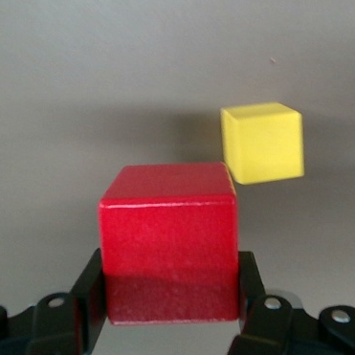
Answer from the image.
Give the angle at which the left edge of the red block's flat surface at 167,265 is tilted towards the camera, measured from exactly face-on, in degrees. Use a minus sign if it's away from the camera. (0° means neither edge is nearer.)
-3
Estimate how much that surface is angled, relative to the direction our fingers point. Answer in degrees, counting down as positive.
2
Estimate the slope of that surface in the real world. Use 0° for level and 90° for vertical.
8°
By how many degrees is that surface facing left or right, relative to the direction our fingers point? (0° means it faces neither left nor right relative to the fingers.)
right by 1°
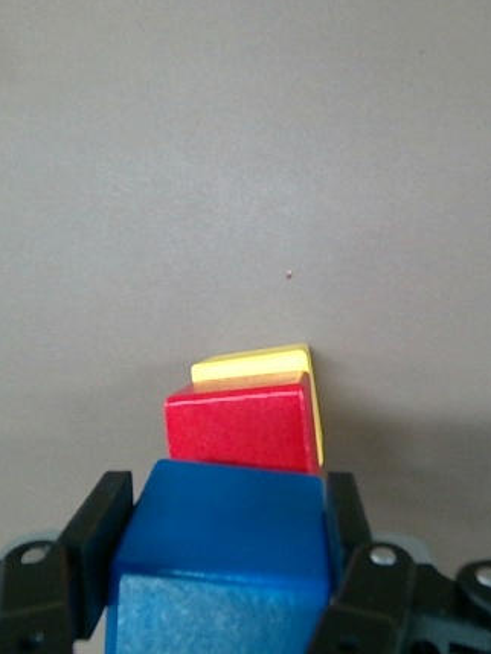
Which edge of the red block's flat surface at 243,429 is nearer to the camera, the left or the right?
the right edge
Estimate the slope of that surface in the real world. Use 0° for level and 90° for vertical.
7°
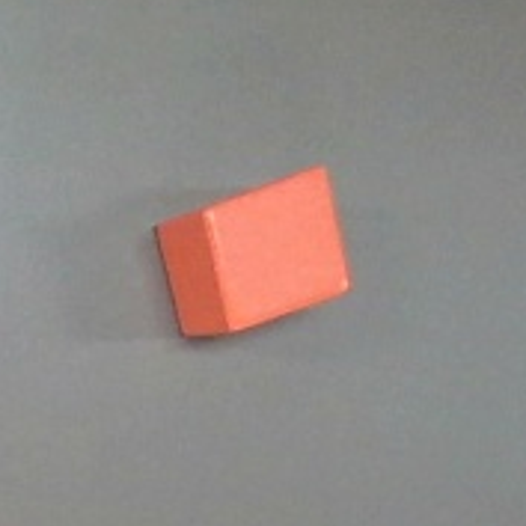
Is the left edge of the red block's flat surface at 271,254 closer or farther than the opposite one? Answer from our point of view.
closer
